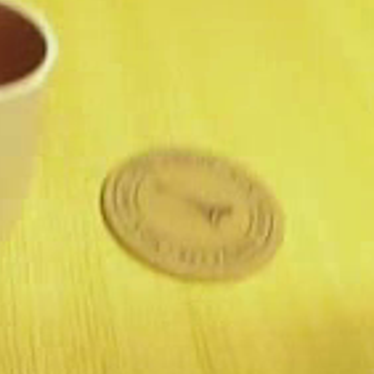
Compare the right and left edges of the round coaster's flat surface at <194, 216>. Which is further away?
Right.

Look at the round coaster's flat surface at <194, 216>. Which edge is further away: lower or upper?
Upper.

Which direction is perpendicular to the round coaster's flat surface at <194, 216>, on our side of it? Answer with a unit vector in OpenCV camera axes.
x=0.25, y=-0.67, z=-0.70

